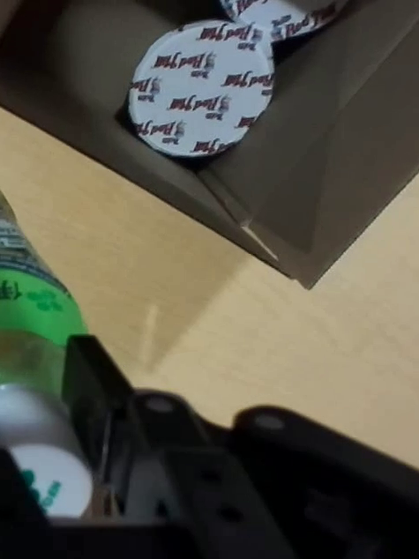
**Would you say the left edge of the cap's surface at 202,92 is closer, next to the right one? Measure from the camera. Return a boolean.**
true

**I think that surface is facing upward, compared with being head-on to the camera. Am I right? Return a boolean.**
false

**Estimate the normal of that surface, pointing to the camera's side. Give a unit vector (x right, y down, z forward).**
x=0.20, y=0.42, z=-0.89

